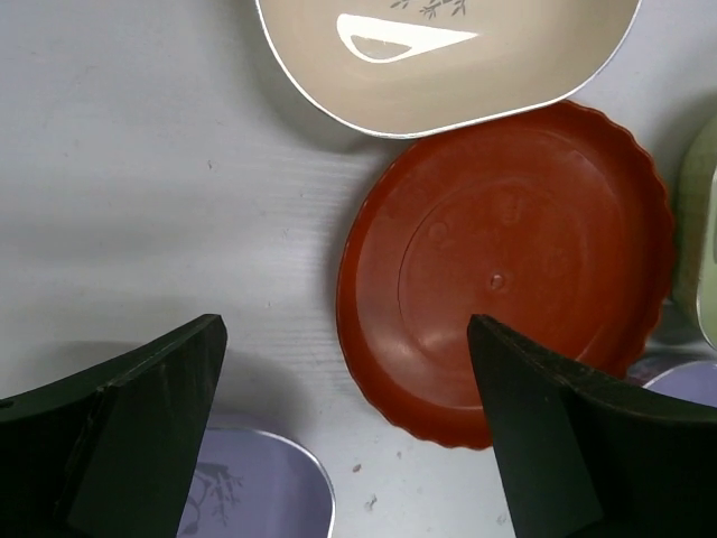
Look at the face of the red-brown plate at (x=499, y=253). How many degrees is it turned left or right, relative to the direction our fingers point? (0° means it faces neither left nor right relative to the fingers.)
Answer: 12 degrees right
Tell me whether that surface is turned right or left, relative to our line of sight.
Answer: right
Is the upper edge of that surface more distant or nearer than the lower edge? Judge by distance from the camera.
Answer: nearer
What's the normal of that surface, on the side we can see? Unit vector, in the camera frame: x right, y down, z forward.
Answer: (0.17, 0.27, -0.95)
